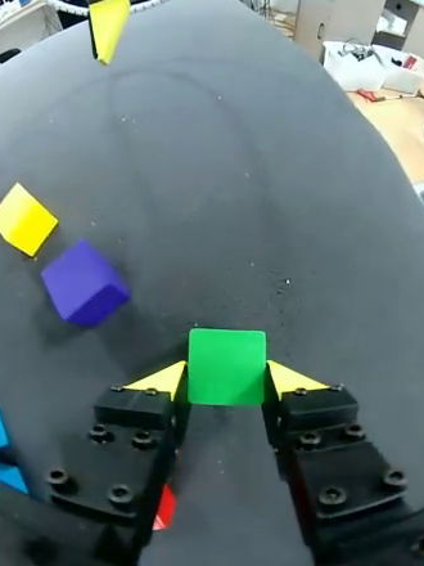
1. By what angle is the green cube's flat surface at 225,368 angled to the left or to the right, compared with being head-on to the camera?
2 deg left
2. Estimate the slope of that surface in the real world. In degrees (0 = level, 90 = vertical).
5 deg
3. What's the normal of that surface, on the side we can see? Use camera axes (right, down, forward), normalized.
[-0.08, -0.32, -0.94]
